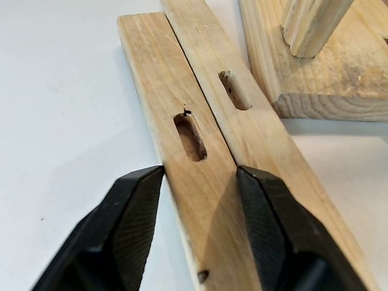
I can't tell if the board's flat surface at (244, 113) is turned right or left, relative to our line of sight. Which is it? right
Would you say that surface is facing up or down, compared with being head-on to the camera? up
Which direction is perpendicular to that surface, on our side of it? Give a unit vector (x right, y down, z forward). x=0.07, y=-0.43, z=-0.90
